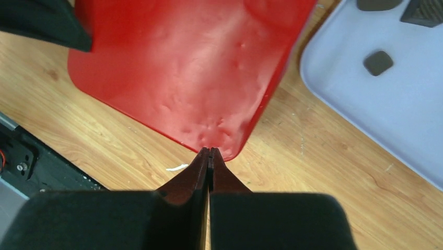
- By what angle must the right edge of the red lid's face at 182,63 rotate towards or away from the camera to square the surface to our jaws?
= turn it 14° away from the camera
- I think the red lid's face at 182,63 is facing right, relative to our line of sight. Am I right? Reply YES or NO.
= NO
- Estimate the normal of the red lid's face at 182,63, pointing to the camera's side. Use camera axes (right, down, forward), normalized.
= (-0.23, 0.25, -0.94)
